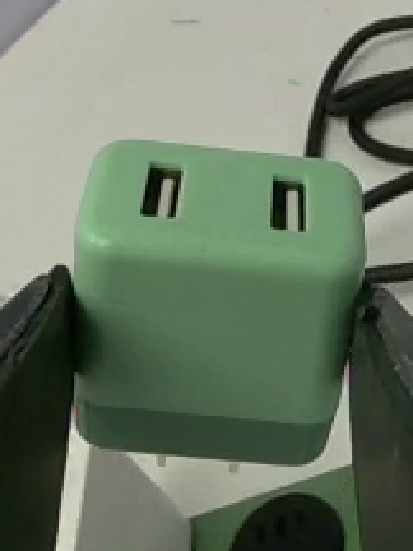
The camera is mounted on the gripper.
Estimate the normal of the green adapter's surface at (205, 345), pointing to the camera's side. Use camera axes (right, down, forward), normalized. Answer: (-0.06, 0.66, -0.74)
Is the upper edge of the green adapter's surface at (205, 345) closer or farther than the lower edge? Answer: Closer.
